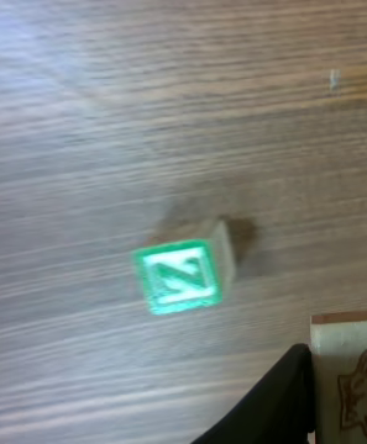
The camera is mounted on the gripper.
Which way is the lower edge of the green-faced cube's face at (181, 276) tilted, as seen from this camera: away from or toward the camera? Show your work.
Normal (right, down, forward): (-0.30, 0.30, -0.91)
Result: Away.

